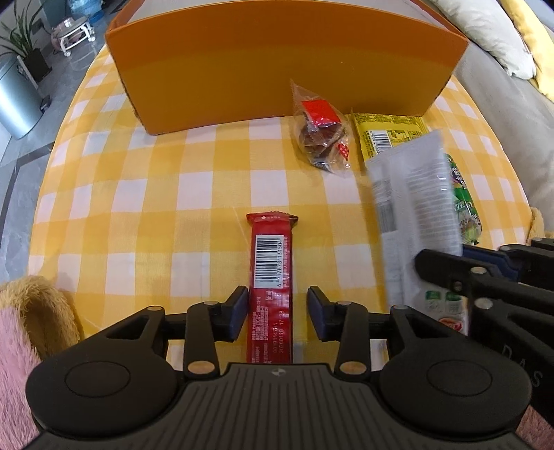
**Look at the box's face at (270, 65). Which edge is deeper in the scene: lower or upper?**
lower

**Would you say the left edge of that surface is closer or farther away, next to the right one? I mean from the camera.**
closer

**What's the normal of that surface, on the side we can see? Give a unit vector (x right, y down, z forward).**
x=0.18, y=0.92, z=-0.36

